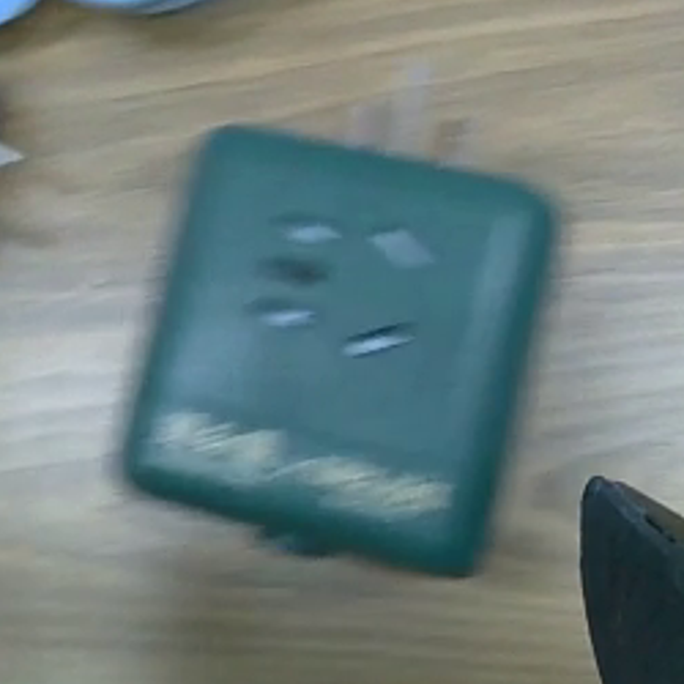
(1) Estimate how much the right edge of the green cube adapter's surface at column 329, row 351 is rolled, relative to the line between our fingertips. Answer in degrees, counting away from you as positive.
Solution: -8
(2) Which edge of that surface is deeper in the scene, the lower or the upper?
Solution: Upper
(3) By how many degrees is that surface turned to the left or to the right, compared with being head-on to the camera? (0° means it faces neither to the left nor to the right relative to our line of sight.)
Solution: 7° left
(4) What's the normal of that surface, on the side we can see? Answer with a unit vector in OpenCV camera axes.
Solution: [-0.11, -0.18, -0.98]
